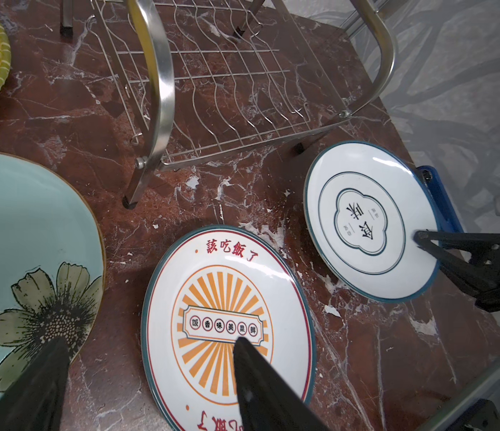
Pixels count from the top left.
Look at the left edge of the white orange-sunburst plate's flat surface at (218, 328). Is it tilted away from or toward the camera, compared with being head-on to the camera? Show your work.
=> Normal (right, down, forward): x=0.63, y=-0.32, z=-0.71
Result: toward the camera
